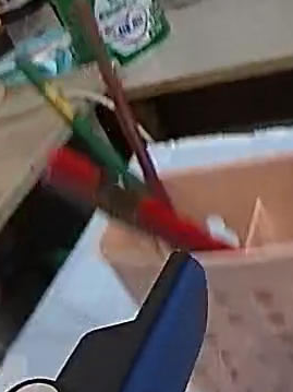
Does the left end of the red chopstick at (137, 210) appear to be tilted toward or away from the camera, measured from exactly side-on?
toward the camera

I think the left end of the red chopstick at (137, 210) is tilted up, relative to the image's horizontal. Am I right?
yes

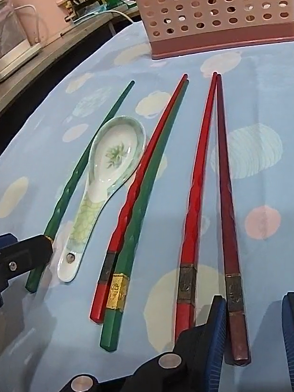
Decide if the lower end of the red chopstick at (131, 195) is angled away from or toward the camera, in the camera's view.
toward the camera

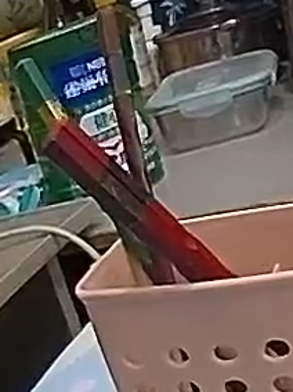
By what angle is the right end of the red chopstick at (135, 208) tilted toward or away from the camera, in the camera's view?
away from the camera by 20°

